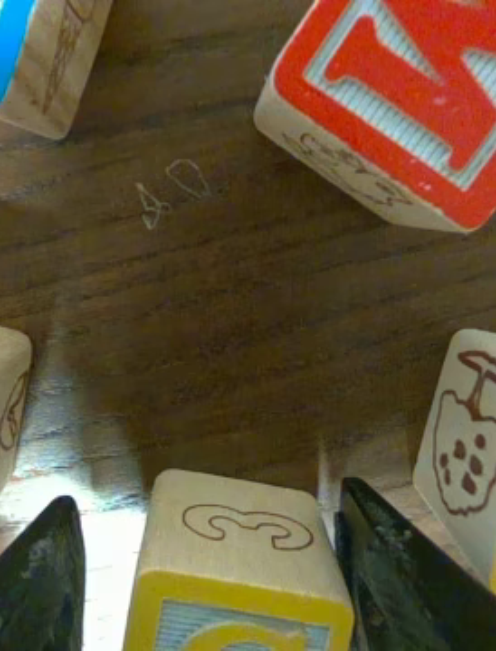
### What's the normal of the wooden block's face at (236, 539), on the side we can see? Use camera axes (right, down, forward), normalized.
(0.16, -0.97, -0.18)

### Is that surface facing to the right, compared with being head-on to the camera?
yes

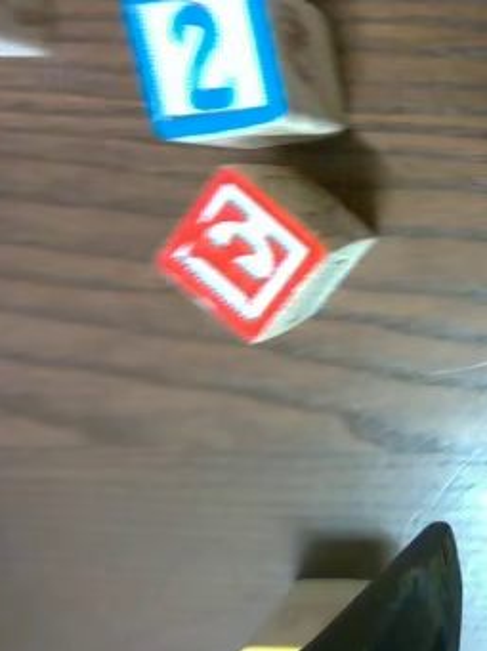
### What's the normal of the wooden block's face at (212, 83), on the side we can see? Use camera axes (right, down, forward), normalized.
(-0.52, 0.20, -0.83)

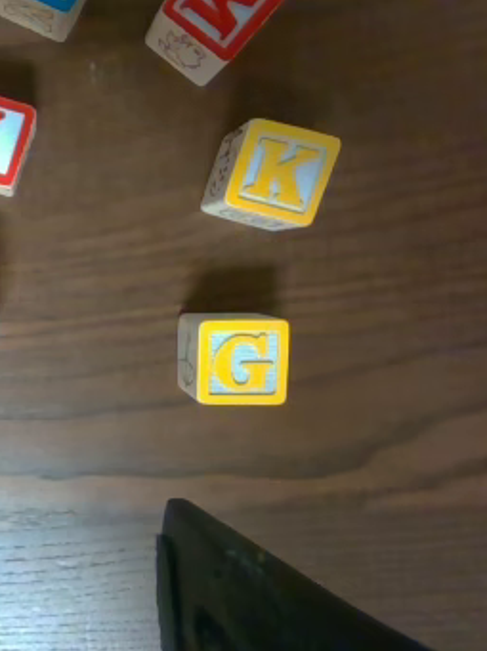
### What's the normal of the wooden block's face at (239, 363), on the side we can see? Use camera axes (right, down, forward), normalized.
(0.31, 0.10, -0.95)

